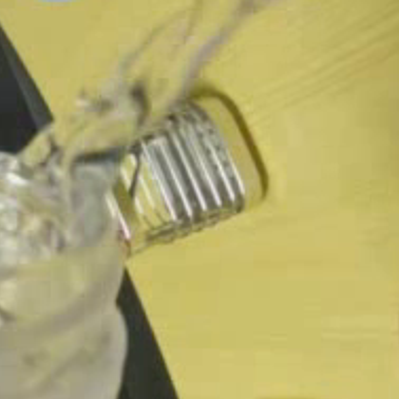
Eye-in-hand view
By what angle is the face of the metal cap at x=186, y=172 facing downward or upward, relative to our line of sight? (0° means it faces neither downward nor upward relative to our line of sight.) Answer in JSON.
{"direction": "down", "degrees": 10}
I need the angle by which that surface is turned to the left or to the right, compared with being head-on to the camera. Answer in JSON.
{"direction": "left", "degrees": 8}
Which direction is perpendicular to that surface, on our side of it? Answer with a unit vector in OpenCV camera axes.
x=-0.13, y=0.22, z=-0.97
